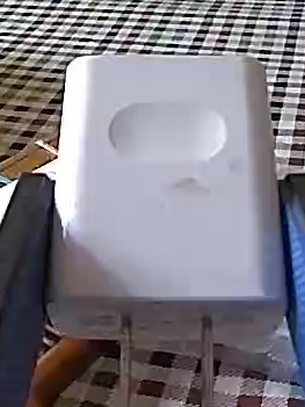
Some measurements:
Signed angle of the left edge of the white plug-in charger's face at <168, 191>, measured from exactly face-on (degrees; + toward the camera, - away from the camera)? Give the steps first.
Normal (right, down, forward): (-0.01, -0.44, -0.90)
Result: 1
